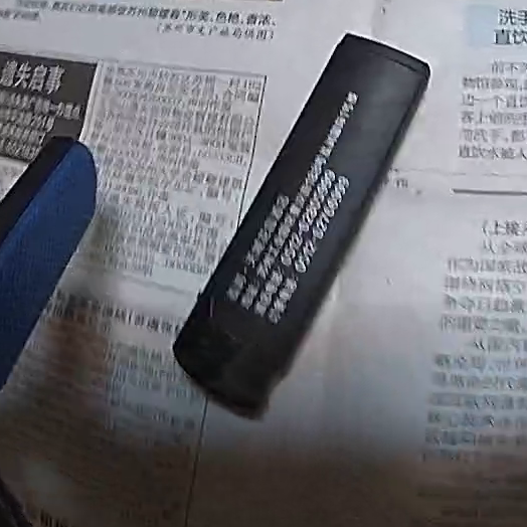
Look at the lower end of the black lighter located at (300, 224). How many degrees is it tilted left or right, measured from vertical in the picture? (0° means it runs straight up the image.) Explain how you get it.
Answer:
Ends: lower (204, 398); upper (392, 45)
Result: 28 degrees left
